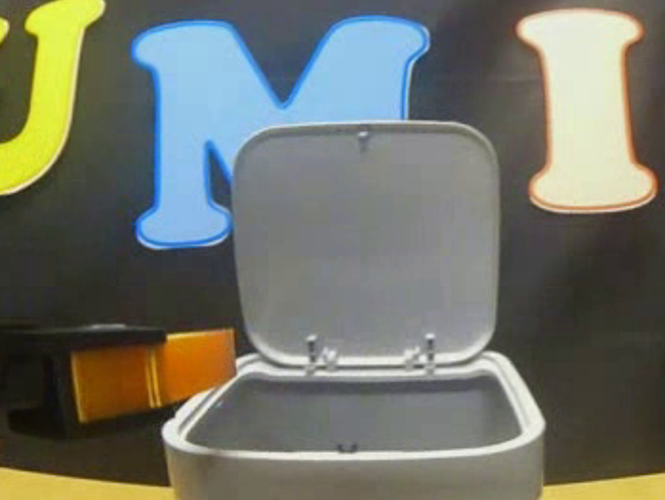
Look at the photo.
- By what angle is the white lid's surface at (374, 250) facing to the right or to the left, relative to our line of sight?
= 0 degrees.
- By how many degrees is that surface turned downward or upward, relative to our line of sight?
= 11 degrees down.
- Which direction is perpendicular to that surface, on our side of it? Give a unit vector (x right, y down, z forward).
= [-0.07, 0.18, -0.98]
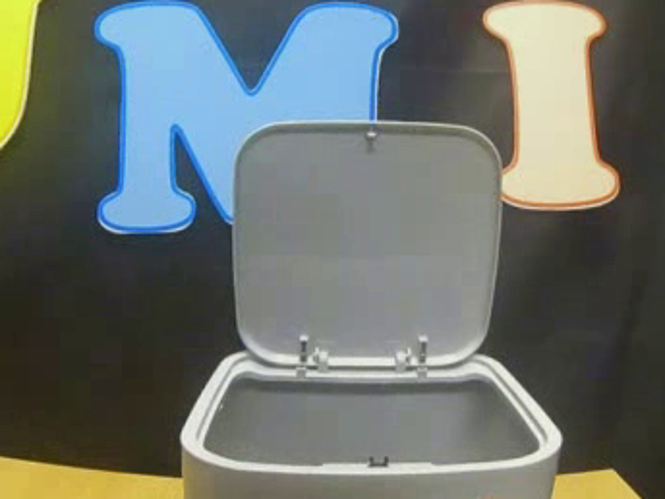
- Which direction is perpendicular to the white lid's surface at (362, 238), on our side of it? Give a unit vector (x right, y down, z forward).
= [0.06, 0.23, -0.97]
